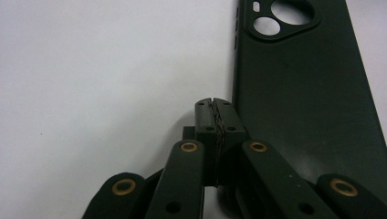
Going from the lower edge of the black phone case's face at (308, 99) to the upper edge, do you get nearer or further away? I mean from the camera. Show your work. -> Normal (right, down, forward): [0.01, -0.42, -0.91]
Result: further away
